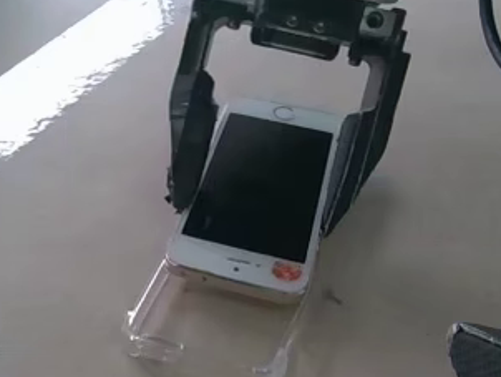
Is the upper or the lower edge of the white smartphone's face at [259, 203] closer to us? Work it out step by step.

Normal (right, down, forward): (0.05, -0.73, -0.68)
Result: lower

